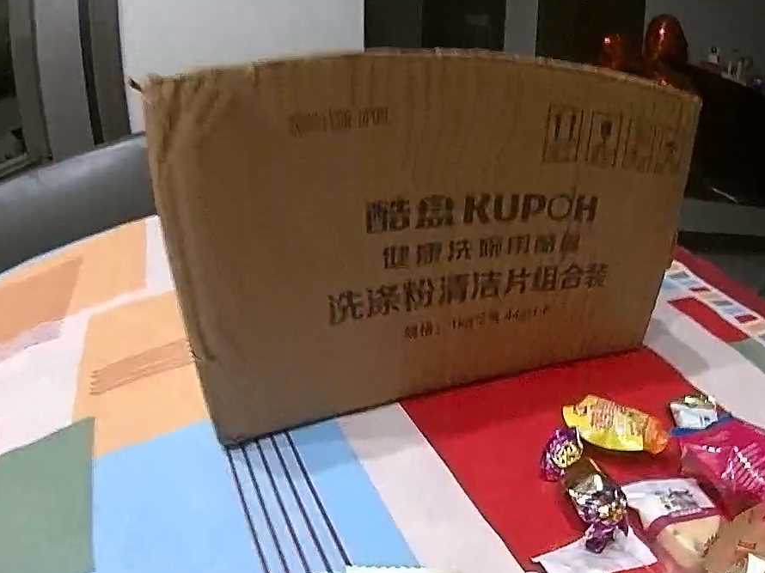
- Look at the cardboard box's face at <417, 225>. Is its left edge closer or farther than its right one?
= closer
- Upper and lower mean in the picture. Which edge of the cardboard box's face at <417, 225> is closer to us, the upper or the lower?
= the upper edge
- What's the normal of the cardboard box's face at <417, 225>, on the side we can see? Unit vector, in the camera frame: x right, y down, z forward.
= x=0.35, y=0.41, z=-0.84
